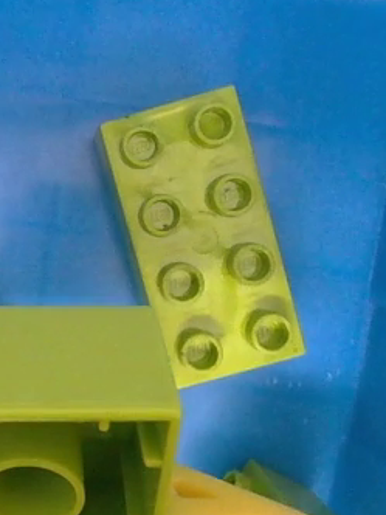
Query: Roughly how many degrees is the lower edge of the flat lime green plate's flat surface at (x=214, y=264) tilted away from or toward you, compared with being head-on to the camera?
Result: 3° away from me
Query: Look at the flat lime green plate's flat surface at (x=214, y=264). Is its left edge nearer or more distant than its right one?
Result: Nearer
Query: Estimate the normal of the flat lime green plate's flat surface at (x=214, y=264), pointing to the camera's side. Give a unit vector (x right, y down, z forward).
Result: x=0.16, y=0.03, z=-0.99
